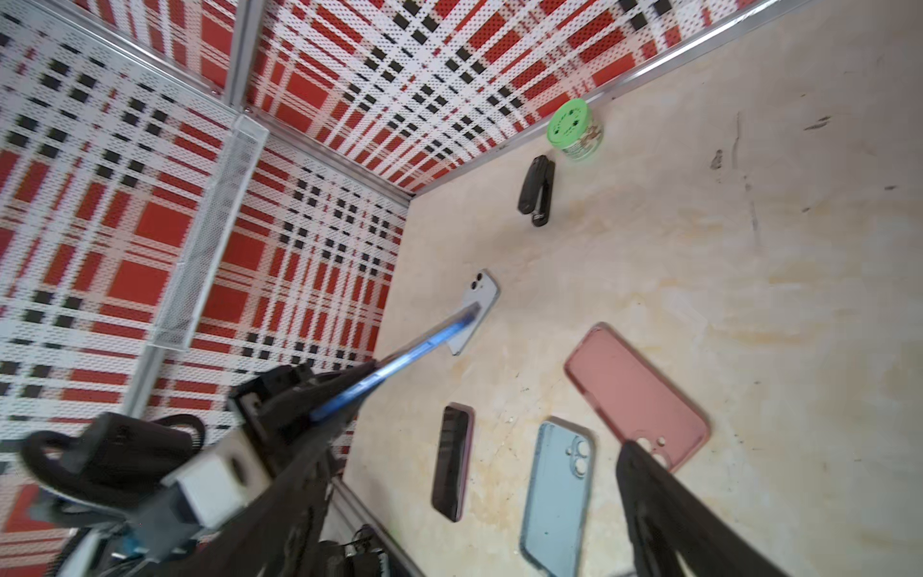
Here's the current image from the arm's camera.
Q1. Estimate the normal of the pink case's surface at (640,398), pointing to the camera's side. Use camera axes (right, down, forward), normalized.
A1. [-0.76, -0.28, -0.59]

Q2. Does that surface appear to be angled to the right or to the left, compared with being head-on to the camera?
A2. To the left.

